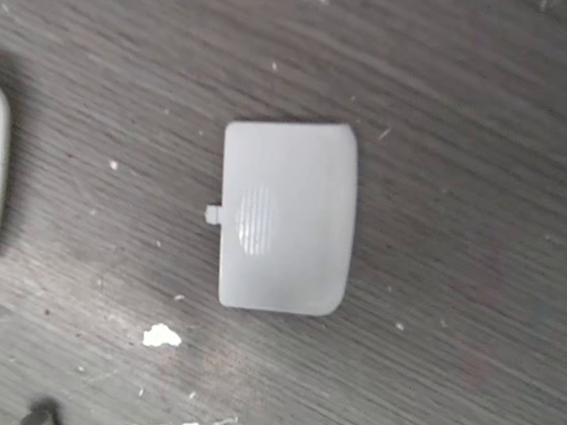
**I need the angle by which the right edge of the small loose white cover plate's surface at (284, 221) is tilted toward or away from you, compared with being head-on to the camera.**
4° away

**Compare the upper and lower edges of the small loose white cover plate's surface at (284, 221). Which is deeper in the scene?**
Lower

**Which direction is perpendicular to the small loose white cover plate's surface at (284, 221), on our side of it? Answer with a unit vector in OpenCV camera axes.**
[0.06, 0.21, -0.98]

